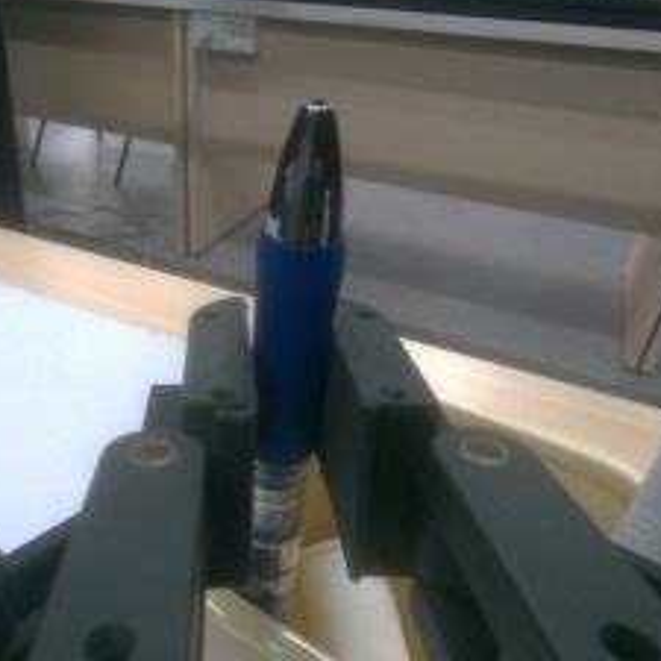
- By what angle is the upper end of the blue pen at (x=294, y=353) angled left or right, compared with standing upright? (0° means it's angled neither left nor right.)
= 0 degrees.
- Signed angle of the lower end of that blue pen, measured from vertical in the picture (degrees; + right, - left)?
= -5
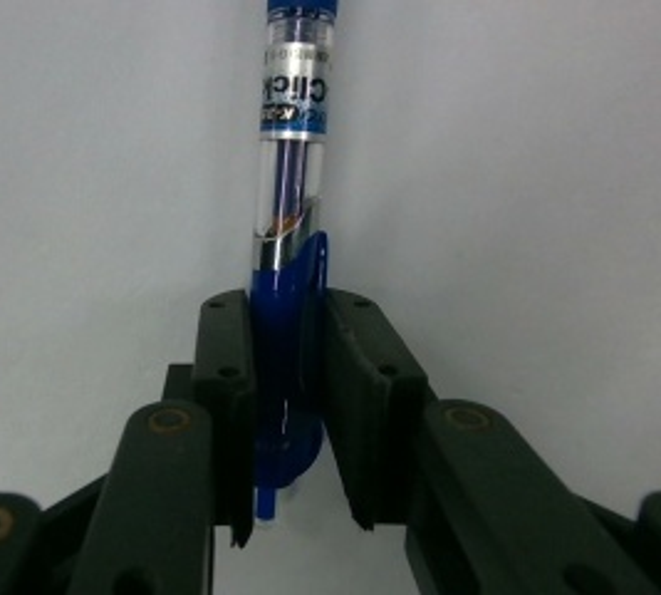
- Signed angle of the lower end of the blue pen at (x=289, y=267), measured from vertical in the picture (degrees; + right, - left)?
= -1
